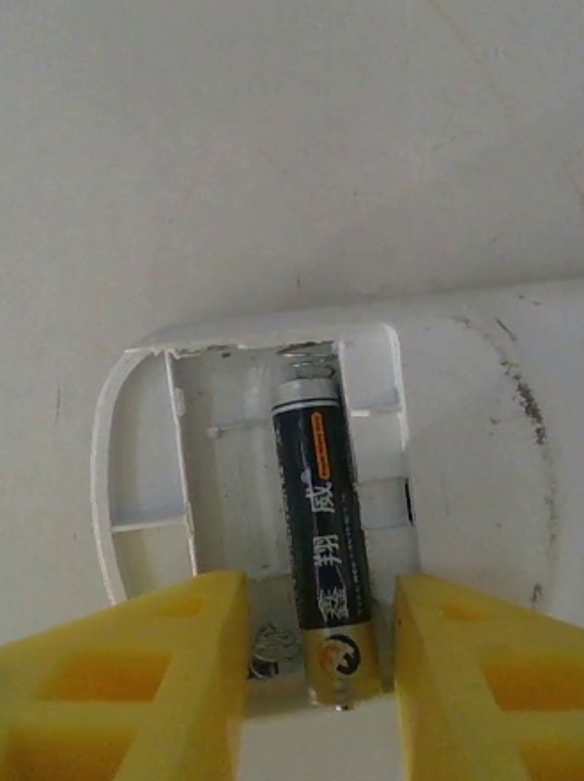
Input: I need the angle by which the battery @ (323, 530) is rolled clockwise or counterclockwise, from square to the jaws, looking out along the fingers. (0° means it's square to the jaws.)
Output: 9° CCW
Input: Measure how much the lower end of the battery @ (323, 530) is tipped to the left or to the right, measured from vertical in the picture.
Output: 7° right
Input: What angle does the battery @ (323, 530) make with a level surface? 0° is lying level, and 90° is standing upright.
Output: 5°
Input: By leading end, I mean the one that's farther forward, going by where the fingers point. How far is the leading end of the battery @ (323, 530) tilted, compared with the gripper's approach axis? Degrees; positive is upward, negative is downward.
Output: 62
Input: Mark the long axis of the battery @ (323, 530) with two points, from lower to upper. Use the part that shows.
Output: (345, 707) and (303, 371)
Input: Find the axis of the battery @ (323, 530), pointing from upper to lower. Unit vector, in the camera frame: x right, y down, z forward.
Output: [0.13, 0.99, 0.02]
